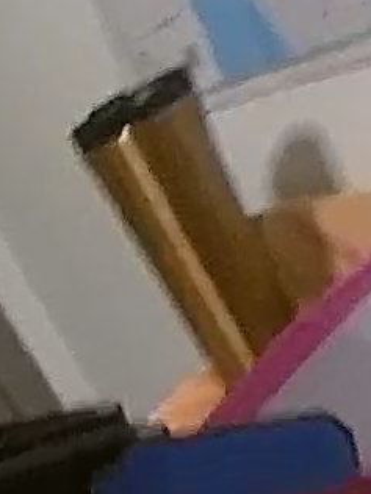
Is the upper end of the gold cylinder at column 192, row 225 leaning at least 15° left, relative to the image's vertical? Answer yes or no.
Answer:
yes
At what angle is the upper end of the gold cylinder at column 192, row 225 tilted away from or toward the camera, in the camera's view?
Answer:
17° toward the camera
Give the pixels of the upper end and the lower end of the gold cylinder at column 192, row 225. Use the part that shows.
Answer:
column 126, row 88 and column 264, row 359
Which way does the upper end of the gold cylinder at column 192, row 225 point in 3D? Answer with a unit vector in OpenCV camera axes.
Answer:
(-0.47, -0.83, -0.29)
